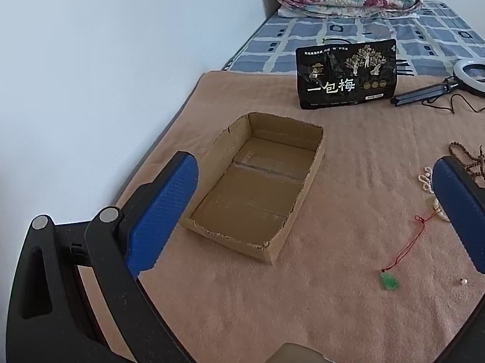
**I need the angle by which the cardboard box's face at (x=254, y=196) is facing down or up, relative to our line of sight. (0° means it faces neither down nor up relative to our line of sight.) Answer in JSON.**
{"direction": "up", "degrees": 38}

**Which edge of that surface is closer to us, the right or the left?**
The right edge

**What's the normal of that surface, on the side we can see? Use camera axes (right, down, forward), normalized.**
(-0.18, -0.65, -0.74)

